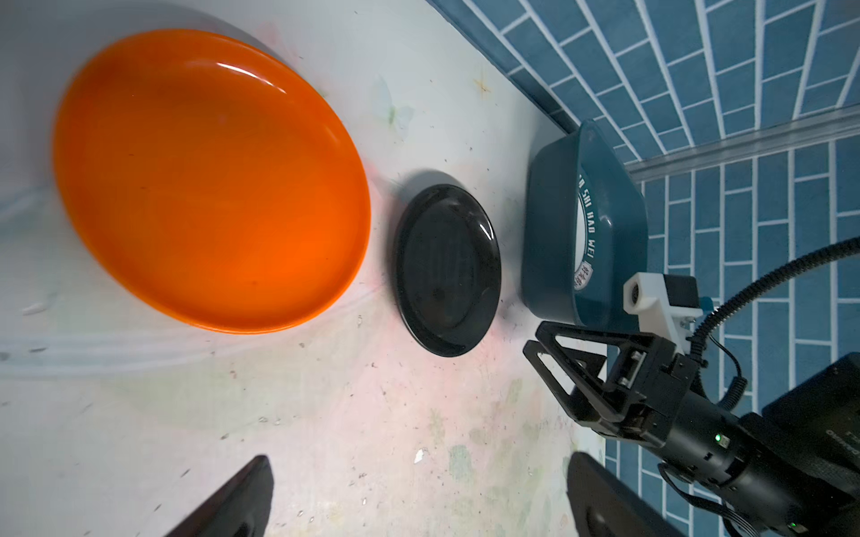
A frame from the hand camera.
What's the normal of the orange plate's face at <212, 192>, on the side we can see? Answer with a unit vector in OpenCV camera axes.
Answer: [0.69, -0.03, -0.72]
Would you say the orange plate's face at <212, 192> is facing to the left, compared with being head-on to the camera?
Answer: No
